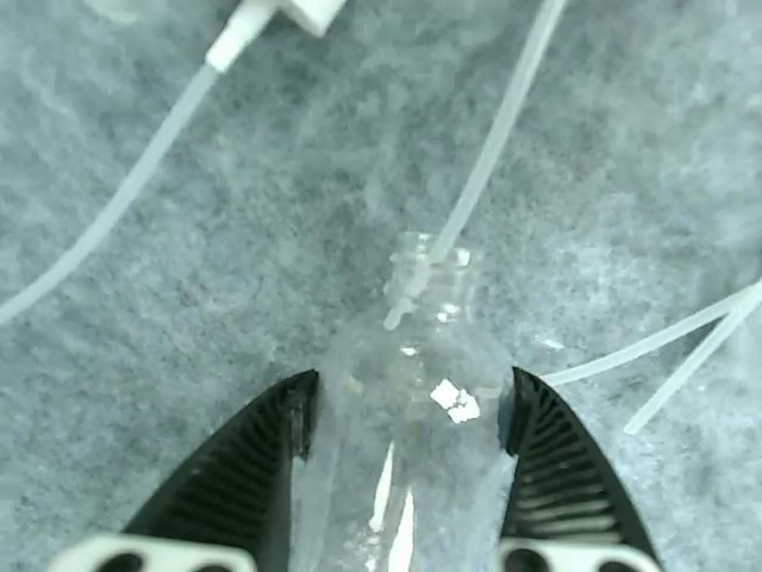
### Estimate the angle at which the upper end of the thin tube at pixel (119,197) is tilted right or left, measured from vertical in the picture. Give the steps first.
Ends: upper (217,72); lower (14,333)
Result: right by 38°

